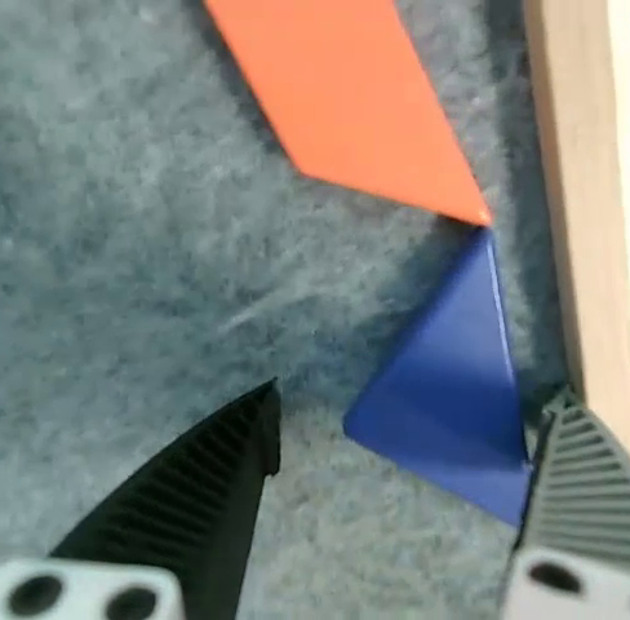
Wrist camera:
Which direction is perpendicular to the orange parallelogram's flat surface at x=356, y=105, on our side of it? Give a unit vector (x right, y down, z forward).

[-0.05, 0.30, -0.95]

